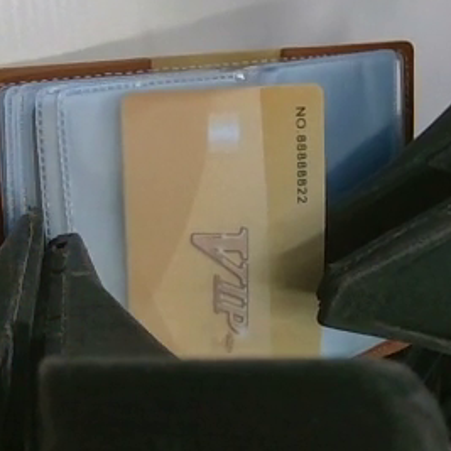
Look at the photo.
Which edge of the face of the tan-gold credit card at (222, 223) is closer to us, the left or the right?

The left edge.

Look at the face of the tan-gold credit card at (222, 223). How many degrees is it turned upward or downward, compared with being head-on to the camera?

Downward by 11°.

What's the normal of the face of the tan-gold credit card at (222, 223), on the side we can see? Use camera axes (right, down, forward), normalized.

[0.26, 0.18, -0.95]

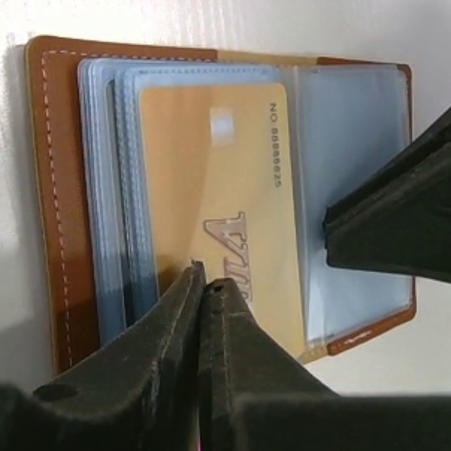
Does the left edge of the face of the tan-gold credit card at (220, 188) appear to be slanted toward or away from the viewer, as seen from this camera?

Toward the viewer.

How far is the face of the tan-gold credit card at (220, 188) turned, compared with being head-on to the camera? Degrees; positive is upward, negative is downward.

-1

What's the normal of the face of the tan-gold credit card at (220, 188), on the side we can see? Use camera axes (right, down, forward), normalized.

[0.68, 0.05, -0.73]

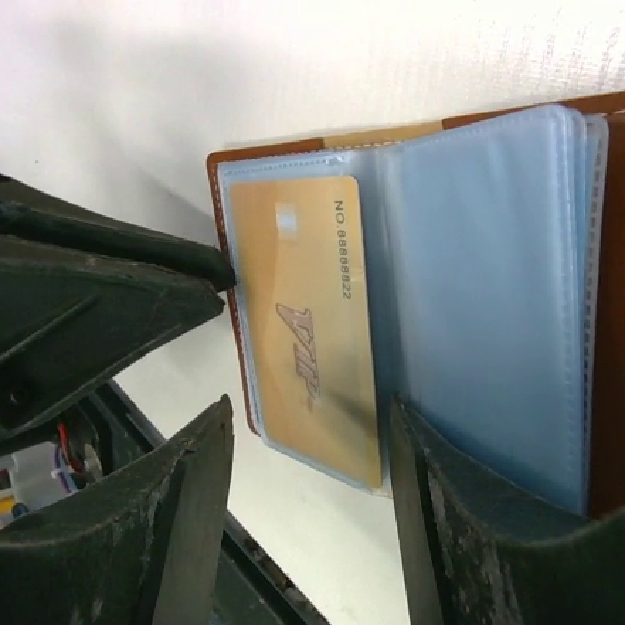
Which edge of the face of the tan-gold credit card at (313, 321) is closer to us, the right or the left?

The right edge.

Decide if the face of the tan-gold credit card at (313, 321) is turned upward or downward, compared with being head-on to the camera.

Downward.

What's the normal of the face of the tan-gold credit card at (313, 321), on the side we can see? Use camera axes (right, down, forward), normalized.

[-0.77, 0.23, -0.59]

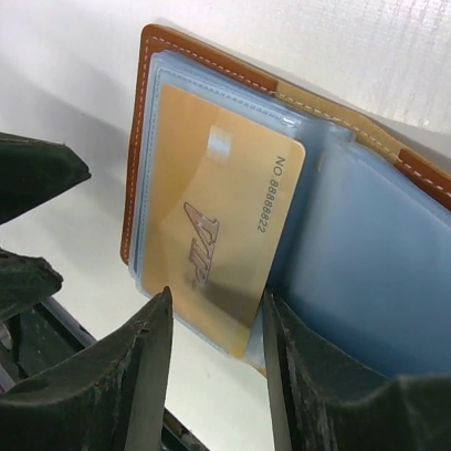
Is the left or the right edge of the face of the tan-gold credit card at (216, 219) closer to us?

The right edge.

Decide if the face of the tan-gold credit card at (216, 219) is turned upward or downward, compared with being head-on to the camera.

Downward.

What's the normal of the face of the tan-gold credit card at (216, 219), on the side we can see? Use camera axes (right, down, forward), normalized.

[-0.65, 0.28, -0.70]

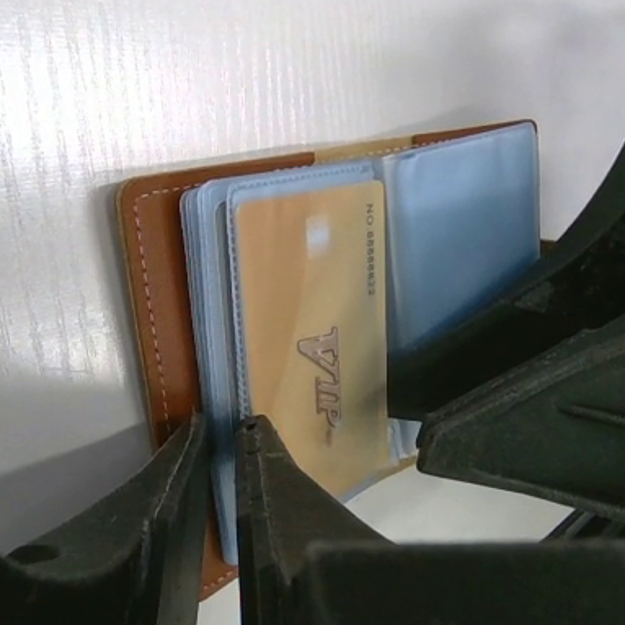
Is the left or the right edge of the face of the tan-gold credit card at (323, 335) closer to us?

The left edge.

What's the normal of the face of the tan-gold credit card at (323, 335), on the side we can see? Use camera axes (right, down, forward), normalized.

[0.71, 0.14, -0.69]

